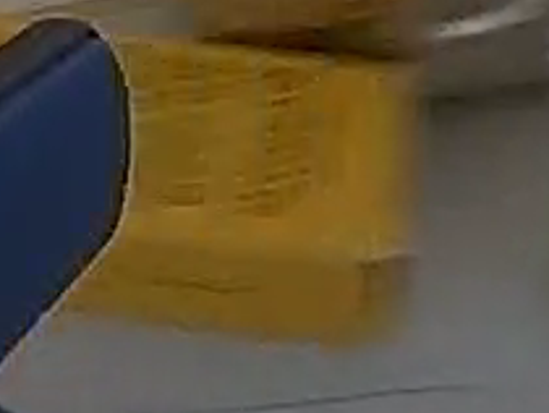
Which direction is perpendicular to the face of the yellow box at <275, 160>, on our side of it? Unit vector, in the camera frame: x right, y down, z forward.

x=-0.06, y=-0.46, z=-0.89

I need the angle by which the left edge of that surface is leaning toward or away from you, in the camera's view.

away by 4°

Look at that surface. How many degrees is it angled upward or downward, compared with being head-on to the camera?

up by 29°

